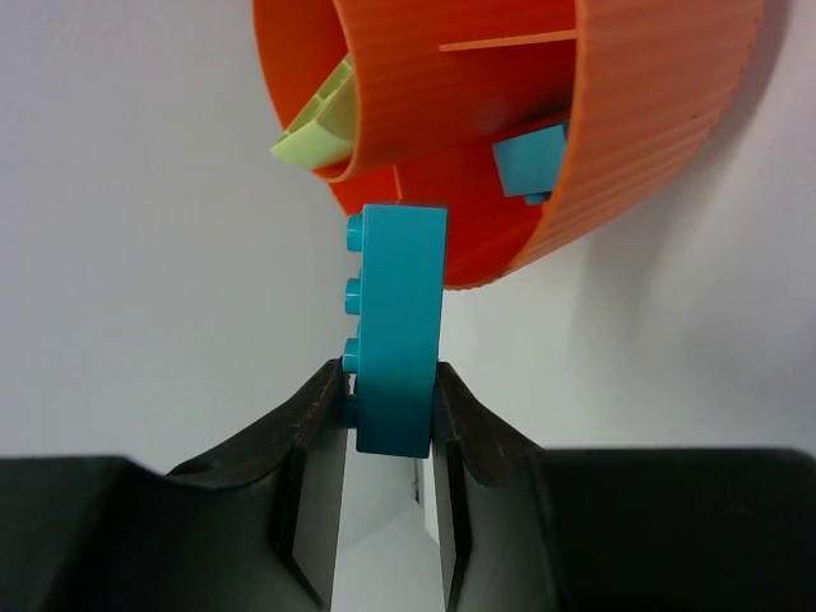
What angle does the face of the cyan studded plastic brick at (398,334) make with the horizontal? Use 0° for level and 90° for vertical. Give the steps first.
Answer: Normal (right, down, forward): (-0.02, 0.20, -0.98)
Up: (-0.82, 0.39, -0.42)
Result: 59°
